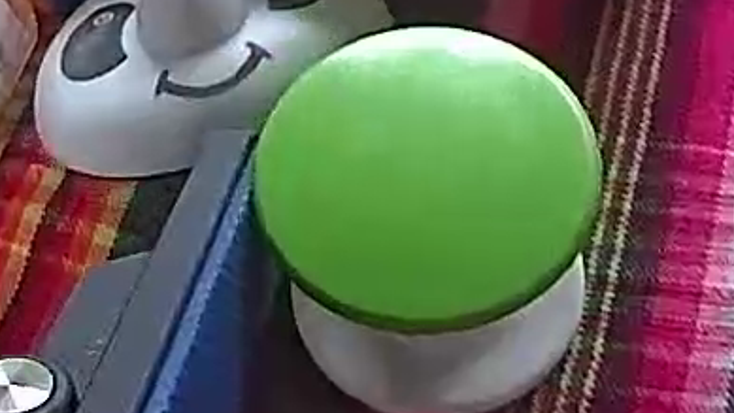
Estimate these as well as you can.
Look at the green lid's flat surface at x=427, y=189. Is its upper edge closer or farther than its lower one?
farther
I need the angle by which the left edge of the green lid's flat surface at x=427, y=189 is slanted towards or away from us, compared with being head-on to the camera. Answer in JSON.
{"direction": "away", "degrees": 6}
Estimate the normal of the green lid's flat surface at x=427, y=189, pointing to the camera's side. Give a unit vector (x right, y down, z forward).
x=-0.14, y=-0.37, z=-0.92
